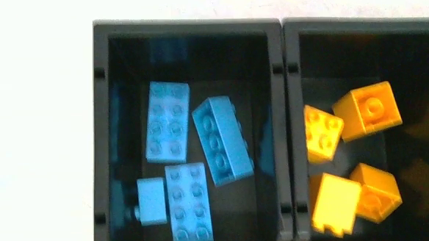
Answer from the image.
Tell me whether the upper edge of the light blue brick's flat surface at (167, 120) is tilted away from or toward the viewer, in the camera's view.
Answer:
Away.
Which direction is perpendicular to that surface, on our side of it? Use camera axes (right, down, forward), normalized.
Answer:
(-0.01, -0.30, -0.95)
